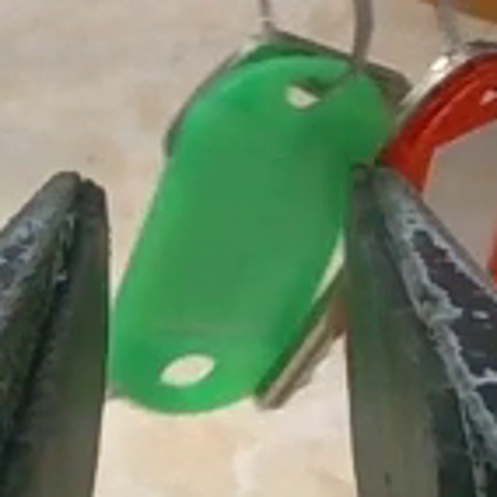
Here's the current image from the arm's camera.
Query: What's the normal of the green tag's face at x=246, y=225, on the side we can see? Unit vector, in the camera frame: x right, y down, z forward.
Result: x=0.08, y=0.56, z=-0.82
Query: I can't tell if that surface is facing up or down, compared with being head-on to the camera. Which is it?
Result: Down
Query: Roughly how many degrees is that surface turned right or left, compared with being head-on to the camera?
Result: 6 degrees right
